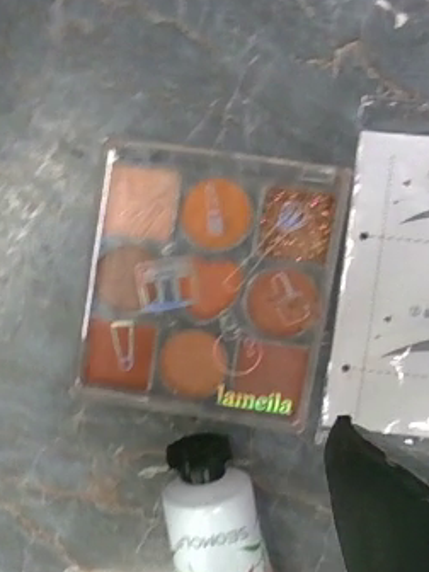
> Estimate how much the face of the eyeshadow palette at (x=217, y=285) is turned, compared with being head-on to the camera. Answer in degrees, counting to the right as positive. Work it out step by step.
Normal (right, down, forward): (-0.04, 0.05, -1.00)
Result: -2
